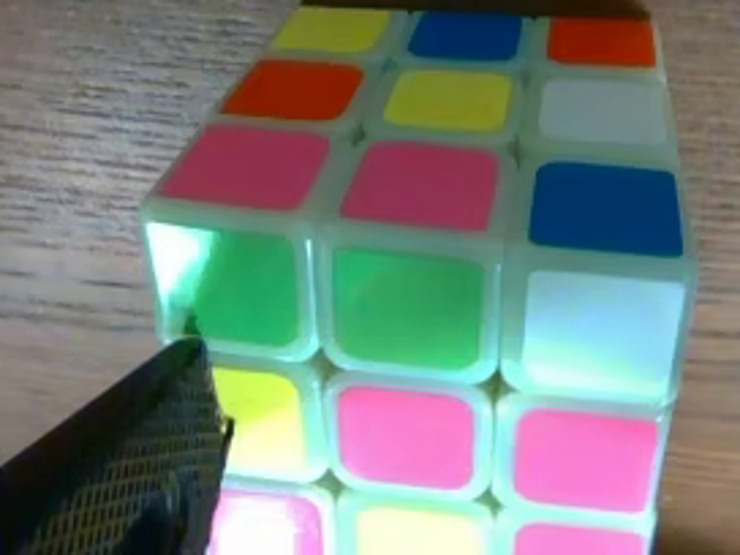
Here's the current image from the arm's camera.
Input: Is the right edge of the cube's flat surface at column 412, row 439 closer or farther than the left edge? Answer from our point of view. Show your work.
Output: Normal (right, down, forward): (-0.25, 0.61, -0.75)
Result: closer
